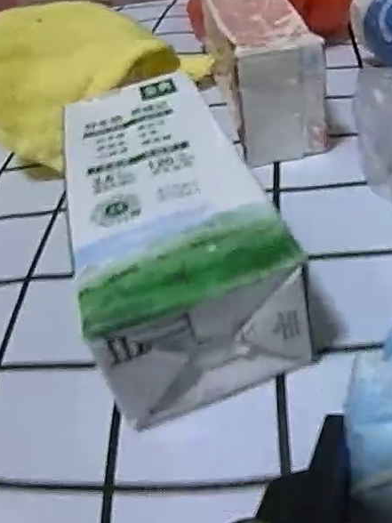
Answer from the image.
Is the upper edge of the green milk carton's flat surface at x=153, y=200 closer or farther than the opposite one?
Farther.
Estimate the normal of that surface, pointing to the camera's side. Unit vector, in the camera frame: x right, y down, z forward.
(-0.18, -0.75, -0.63)
